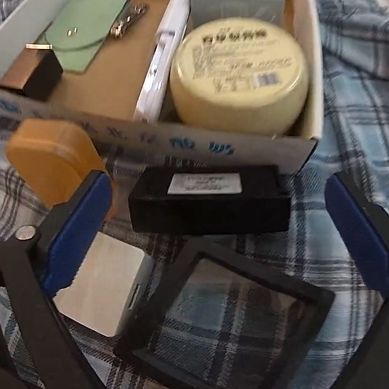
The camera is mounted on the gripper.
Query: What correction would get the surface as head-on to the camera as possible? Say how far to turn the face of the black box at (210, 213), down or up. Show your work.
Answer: Normal (right, down, forward): x=-0.04, y=0.46, z=-0.89
Result: Turn it up by 31 deg.
